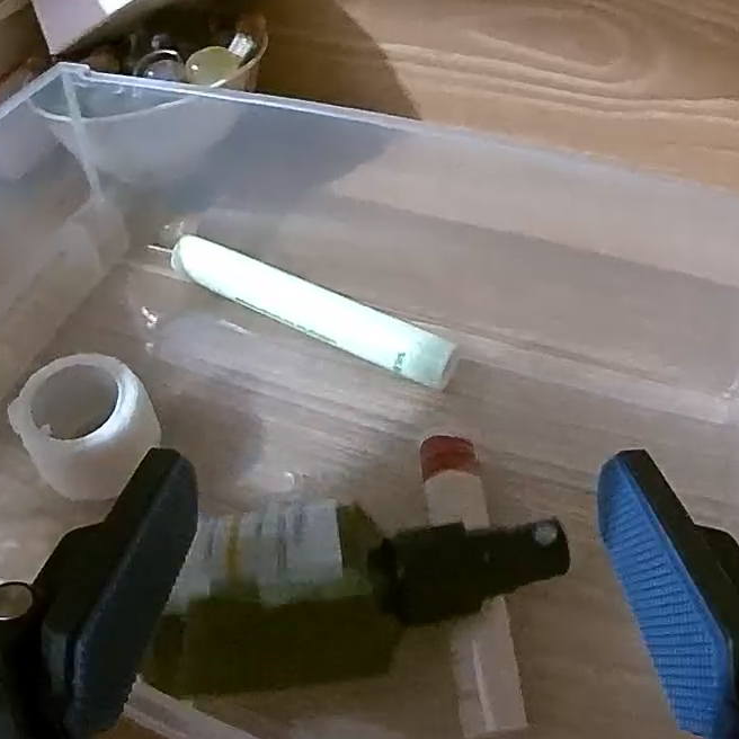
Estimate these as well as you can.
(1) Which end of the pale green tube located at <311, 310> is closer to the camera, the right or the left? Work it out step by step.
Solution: Ends: left <173, 248>; right <451, 371>
Axis, right to left (right, down, forward): (-0.87, -0.39, 0.31)
Result: The right end
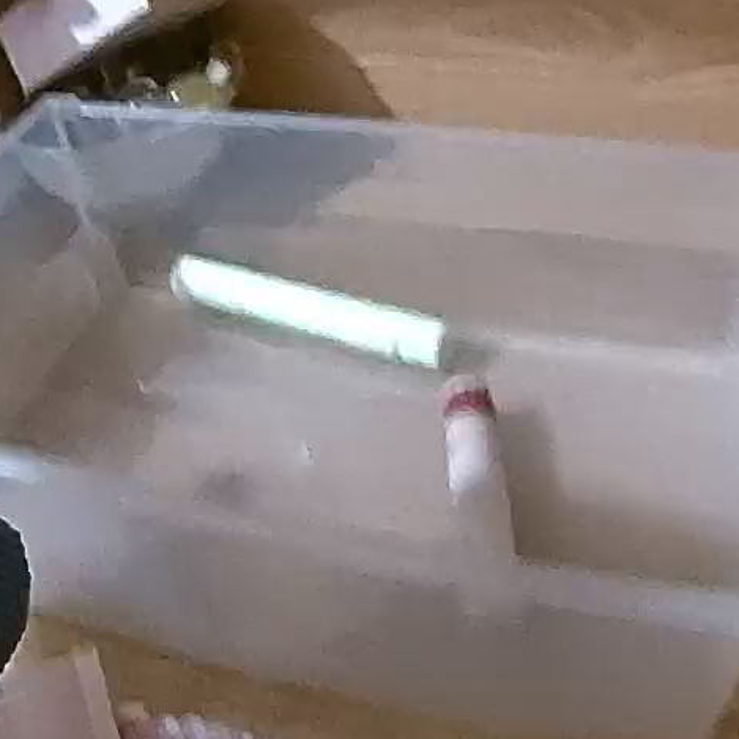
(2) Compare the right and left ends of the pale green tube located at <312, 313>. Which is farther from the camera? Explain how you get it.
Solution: Ends: right <454, 354>; left <170, 272>
Axis, left to right (right, down, forward): (0.89, 0.27, -0.37)
Result: The left end
